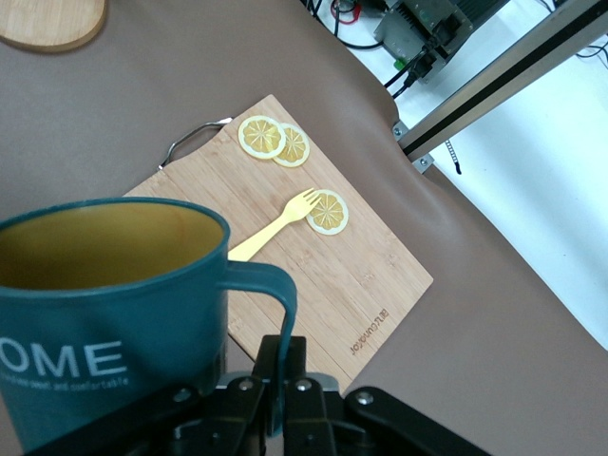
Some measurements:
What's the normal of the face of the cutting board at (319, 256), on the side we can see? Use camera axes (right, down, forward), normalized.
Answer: [0.31, -0.22, -0.92]
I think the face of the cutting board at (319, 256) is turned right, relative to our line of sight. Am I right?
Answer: Yes
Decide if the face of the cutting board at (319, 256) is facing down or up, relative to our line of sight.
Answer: Up
